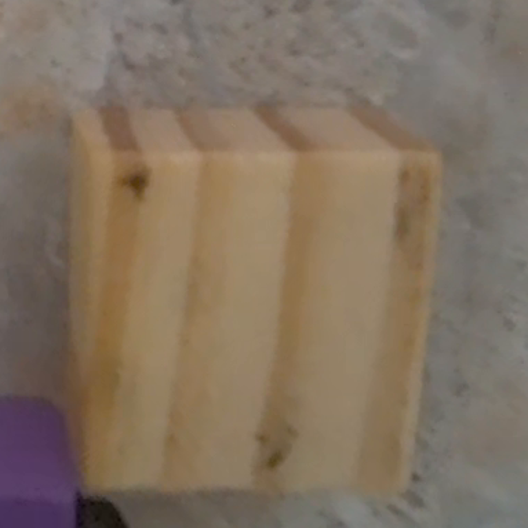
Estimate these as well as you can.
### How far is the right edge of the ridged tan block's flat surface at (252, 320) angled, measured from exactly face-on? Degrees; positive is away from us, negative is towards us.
18

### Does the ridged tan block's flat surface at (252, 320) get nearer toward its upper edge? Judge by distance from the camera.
Yes.

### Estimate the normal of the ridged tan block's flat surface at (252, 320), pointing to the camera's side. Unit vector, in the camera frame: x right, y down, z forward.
x=0.29, y=0.40, z=-0.87

